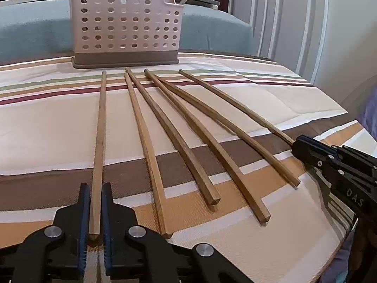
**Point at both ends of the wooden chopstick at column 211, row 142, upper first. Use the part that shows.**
column 145, row 70 and column 266, row 222

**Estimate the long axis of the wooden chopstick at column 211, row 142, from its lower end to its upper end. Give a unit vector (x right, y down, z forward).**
x=-0.45, y=-0.60, z=0.66

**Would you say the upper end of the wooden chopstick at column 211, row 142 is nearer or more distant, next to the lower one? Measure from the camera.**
More distant.

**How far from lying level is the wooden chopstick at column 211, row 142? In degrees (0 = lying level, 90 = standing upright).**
1 degree.

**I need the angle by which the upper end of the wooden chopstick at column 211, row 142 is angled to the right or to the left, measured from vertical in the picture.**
39 degrees to the left.

